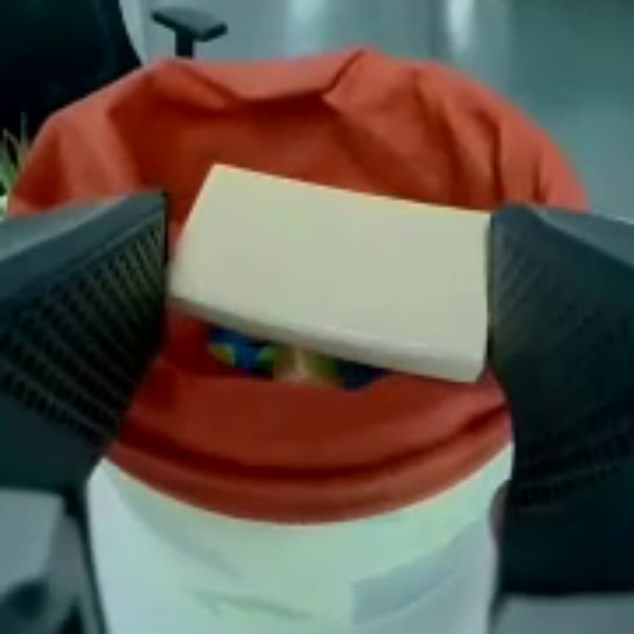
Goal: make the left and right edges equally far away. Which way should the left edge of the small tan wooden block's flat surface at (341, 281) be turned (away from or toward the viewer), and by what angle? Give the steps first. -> Normal (right, down, forward): x=-0.08, y=-0.09, z=-0.99
Result: Turn it 2 deg toward the viewer.
